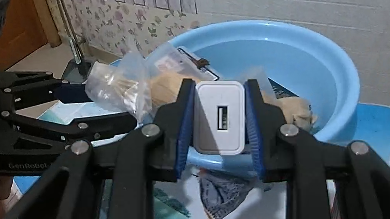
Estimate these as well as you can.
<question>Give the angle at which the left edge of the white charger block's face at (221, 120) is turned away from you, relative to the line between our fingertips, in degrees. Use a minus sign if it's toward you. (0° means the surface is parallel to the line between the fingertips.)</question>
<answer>1</answer>
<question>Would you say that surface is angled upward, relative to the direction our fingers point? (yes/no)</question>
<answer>Yes</answer>
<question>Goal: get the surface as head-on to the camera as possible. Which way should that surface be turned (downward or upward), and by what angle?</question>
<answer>0 degrees</answer>
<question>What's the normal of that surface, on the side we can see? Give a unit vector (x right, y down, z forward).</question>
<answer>[-0.12, -0.05, -0.99]</answer>
